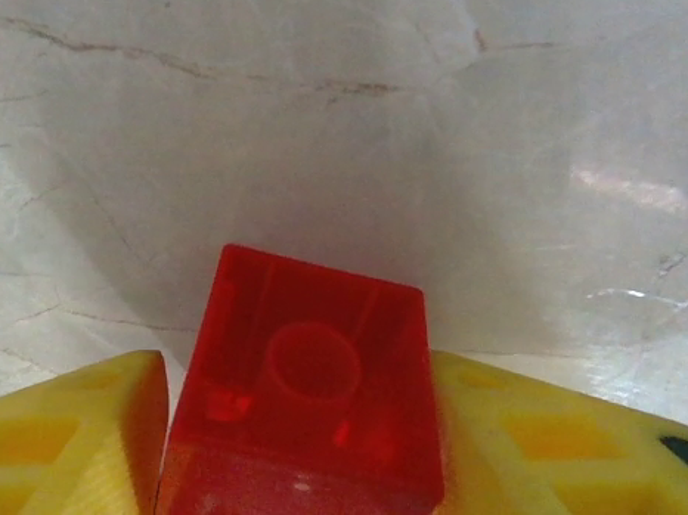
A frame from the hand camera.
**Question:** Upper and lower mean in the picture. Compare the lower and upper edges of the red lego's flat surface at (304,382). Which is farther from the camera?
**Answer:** Upper

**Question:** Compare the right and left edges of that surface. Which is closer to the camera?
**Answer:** Left

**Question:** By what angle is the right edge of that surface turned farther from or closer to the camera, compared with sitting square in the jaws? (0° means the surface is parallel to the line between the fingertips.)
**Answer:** 8 degrees farther

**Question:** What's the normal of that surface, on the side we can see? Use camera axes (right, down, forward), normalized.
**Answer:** x=0.22, y=-0.54, z=-0.81

